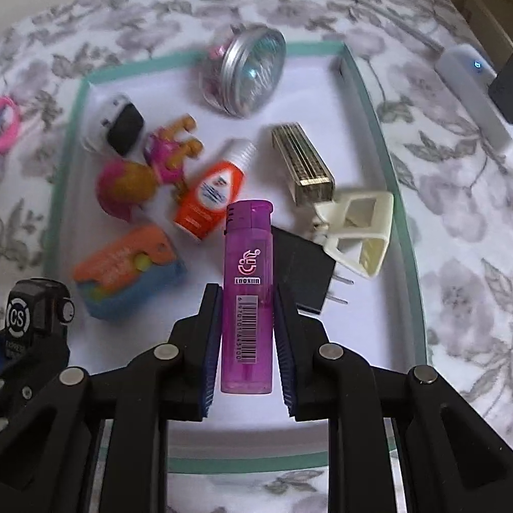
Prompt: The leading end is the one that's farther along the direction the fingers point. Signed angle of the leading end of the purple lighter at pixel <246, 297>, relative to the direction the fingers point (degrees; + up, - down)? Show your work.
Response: Ends: upper <246, 200>; lower <246, 393>
Axis, lower to upper (right, down, forward): (-0.01, -0.97, 0.24)
Fingers: (-0.04, -0.39, 0.92)
Result: 53

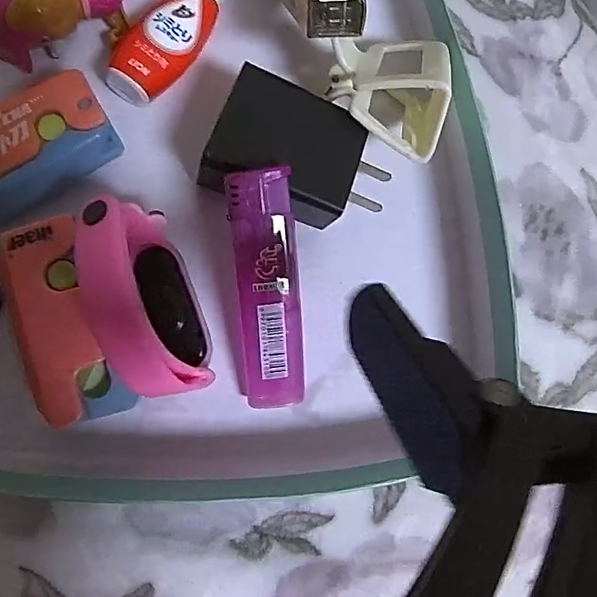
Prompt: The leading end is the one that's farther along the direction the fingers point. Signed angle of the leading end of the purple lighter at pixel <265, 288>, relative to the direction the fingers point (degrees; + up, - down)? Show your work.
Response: Ends: upper <254, 167>; lower <272, 409>
Axis, lower to upper (right, down, forward): (-0.07, -0.95, -0.30)
Fingers: (-0.26, -0.53, 0.81)
Result: 74

